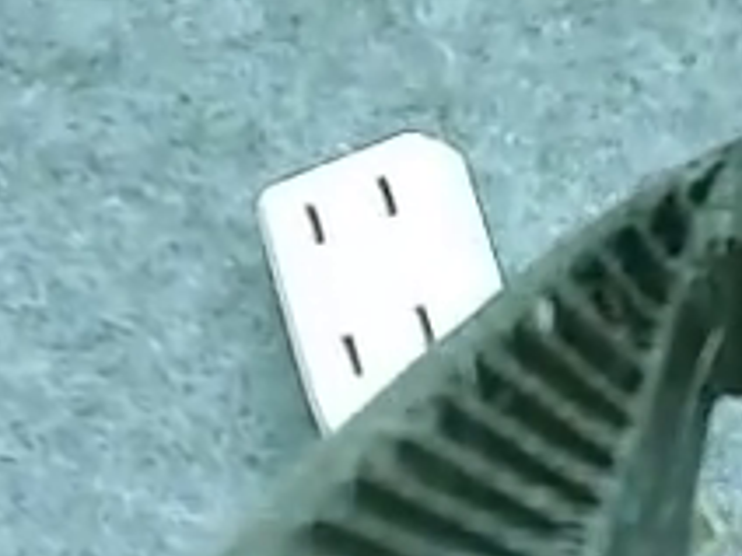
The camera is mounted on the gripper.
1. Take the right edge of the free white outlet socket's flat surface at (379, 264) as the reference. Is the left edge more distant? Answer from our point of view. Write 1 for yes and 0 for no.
1
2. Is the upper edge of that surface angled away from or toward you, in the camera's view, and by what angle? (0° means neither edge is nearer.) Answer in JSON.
{"direction": "away", "degrees": 6}
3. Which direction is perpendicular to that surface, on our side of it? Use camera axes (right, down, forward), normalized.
[-0.17, -0.10, -0.98]
